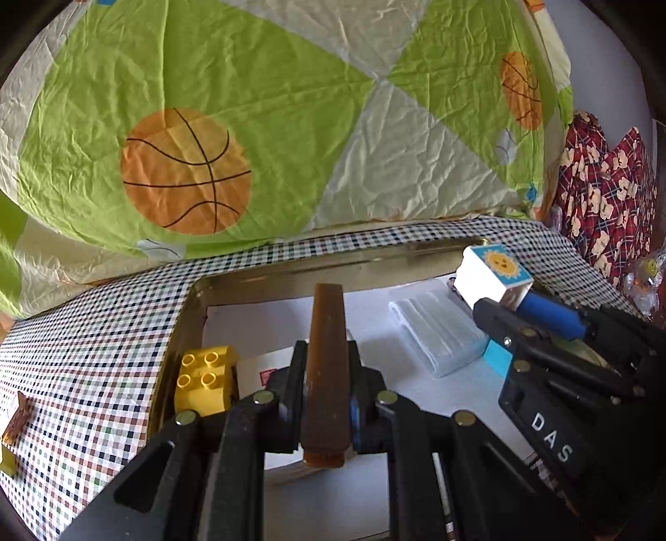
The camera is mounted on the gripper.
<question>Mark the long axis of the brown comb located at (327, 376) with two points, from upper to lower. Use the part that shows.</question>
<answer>(330, 283) and (323, 467)</answer>
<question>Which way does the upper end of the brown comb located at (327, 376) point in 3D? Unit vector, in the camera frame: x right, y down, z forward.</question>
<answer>[0.01, -0.47, 0.88]</answer>
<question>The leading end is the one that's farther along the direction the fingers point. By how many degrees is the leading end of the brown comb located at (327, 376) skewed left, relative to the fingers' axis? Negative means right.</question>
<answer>-3</answer>
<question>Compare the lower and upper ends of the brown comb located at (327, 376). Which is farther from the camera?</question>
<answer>upper</answer>
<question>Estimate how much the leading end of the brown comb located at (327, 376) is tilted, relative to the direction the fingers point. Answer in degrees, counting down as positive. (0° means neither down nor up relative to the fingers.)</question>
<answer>-16</answer>
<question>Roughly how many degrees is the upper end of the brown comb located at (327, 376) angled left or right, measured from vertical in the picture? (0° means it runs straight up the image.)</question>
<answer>right by 2 degrees</answer>
